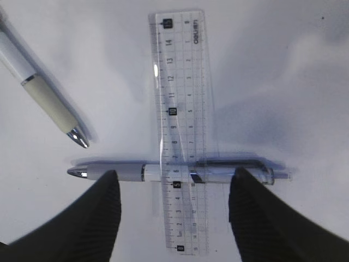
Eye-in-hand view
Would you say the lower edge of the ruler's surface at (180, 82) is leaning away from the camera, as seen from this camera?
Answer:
yes
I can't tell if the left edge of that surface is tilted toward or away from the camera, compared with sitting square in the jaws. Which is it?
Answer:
away from the camera
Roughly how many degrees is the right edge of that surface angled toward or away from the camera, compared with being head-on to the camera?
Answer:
toward the camera by 7 degrees
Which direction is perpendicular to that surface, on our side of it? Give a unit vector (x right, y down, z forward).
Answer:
[-0.13, 0.42, -0.90]
